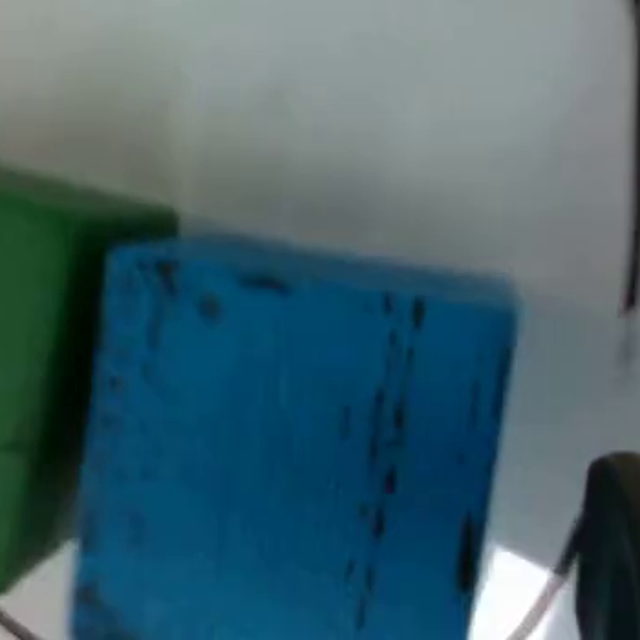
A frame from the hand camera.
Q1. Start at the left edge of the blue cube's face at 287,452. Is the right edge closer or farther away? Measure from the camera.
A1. Closer

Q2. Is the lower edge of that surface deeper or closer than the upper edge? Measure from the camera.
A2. Deeper

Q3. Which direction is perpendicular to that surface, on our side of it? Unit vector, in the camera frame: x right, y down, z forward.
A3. (-0.14, 0.17, -0.97)

